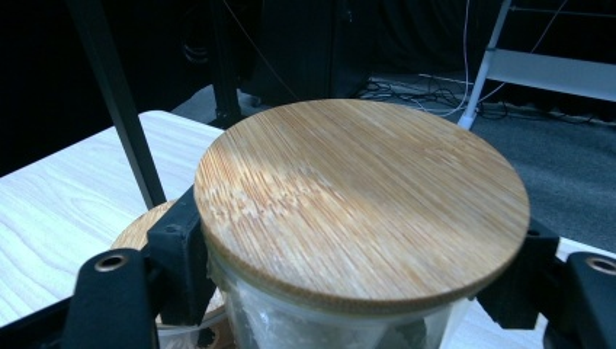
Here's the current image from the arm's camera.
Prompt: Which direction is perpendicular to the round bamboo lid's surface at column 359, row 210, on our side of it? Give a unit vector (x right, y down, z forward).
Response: [0.01, -0.79, -0.61]

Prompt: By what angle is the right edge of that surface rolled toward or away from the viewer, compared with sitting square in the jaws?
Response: 0 deg.

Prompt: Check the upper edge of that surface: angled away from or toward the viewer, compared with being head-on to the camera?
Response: Away.

